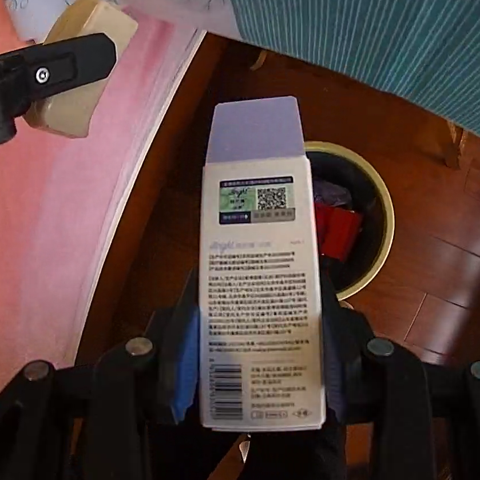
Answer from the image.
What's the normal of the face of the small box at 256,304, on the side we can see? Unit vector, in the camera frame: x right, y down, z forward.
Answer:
(-0.20, -0.25, -0.95)
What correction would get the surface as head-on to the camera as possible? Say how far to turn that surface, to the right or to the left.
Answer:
turn it to the right by 9 degrees
